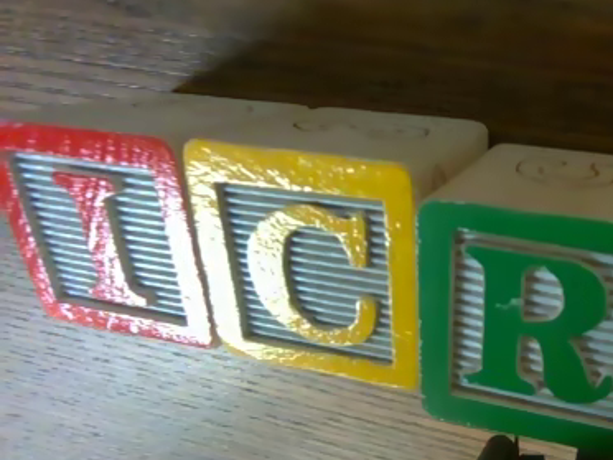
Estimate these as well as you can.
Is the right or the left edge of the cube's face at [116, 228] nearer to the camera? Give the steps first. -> Normal (right, down, forward): (-0.53, 0.32, -0.79)
Result: the right edge
